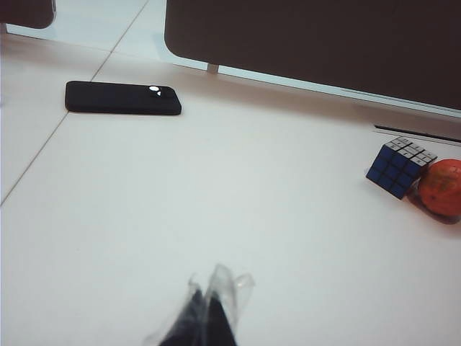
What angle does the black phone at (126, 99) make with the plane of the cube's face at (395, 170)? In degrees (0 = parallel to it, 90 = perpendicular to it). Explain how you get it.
Ends: right (181, 102); left (64, 95)
Axis, left to right (right, down, forward): (0.94, -0.03, 0.34)
Other normal: (-0.75, 0.27, -0.60)
Result: 67 deg
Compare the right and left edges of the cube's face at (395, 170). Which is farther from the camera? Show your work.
Normal (right, down, forward): (-0.75, 0.27, -0.60)
Result: the left edge
